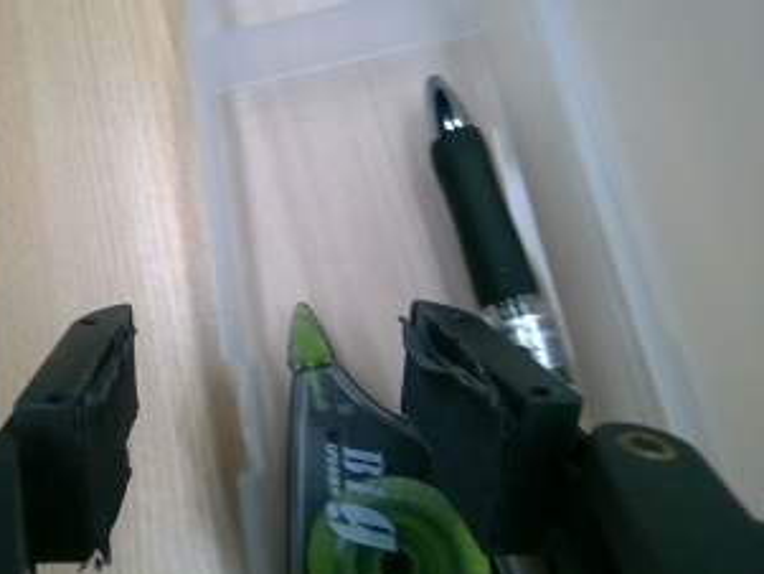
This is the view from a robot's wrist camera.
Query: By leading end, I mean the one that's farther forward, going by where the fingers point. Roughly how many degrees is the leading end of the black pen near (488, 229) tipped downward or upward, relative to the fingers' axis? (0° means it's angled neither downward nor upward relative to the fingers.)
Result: up by 56 deg
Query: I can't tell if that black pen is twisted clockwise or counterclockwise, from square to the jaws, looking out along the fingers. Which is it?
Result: CCW
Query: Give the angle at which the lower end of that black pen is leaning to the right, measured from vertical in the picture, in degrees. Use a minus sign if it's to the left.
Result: 19
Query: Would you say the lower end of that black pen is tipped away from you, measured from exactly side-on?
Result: no
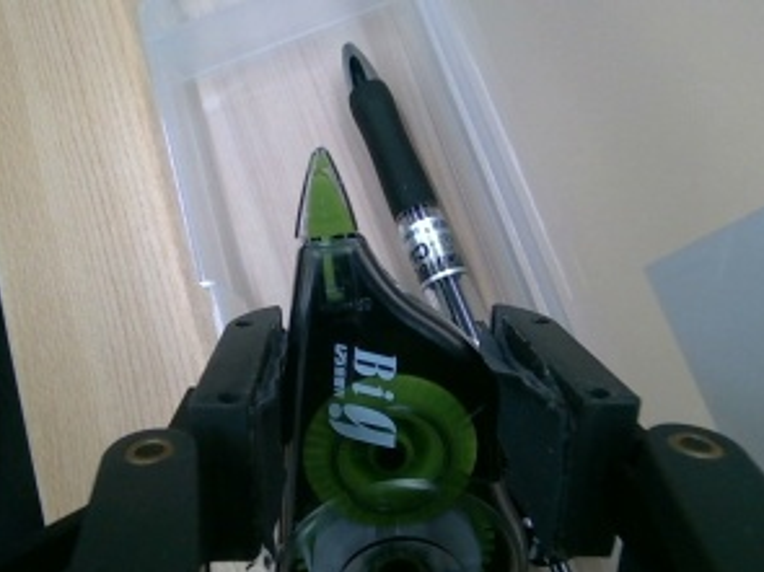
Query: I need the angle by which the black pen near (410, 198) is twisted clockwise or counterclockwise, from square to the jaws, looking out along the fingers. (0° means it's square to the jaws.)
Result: CCW by 23 deg
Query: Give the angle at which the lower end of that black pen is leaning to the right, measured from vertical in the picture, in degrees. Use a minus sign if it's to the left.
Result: 22
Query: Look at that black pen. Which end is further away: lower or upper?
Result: upper
